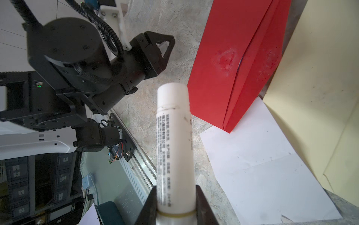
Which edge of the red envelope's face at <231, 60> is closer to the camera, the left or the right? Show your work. Normal (right, down, forward): x=-0.60, y=-0.03, z=-0.80
Result: The right edge
